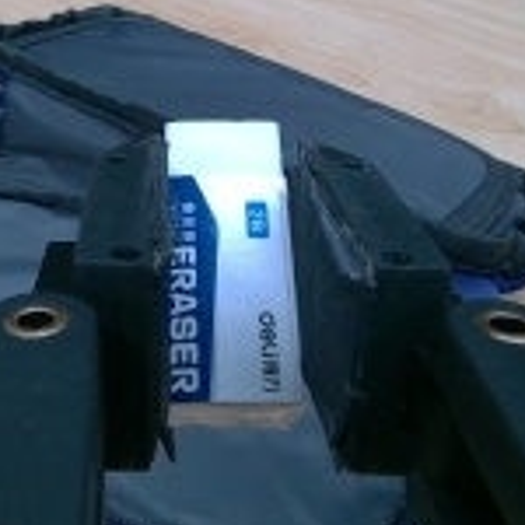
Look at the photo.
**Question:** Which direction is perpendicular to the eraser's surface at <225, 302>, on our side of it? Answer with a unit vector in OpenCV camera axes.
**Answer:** x=0.11, y=-0.37, z=-0.92

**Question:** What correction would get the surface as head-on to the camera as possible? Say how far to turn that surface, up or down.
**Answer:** turn it down by 19 degrees

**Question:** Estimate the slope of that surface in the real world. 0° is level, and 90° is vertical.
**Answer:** 17 degrees

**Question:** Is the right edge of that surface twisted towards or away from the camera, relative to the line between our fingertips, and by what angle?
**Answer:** towards by 1 degree

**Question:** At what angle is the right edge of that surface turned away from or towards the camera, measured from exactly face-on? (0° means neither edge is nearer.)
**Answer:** away by 4 degrees

